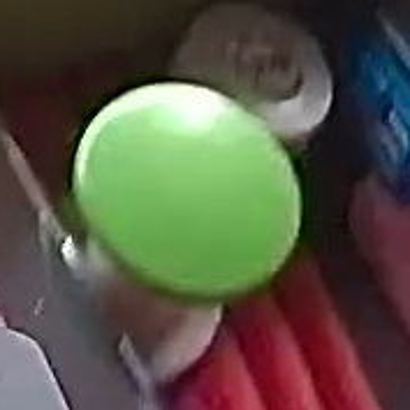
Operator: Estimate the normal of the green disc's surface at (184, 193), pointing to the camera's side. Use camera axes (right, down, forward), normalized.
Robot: [0.38, -0.49, -0.78]
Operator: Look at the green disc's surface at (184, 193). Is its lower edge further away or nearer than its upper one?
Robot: nearer
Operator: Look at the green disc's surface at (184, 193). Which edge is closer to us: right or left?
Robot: the left edge
